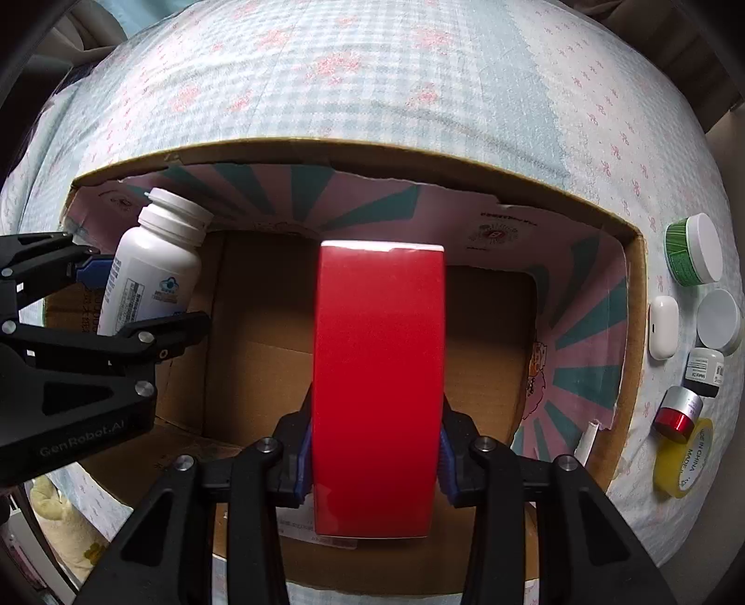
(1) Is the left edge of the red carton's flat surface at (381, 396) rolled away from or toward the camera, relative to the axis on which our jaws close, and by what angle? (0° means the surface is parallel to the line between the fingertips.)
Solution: 0°
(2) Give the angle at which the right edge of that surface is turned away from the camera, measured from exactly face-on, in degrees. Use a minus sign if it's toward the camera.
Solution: 2
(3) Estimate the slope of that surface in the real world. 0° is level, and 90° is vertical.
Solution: 6°
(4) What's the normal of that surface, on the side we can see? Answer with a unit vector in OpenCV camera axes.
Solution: x=0.01, y=-0.15, z=-0.99
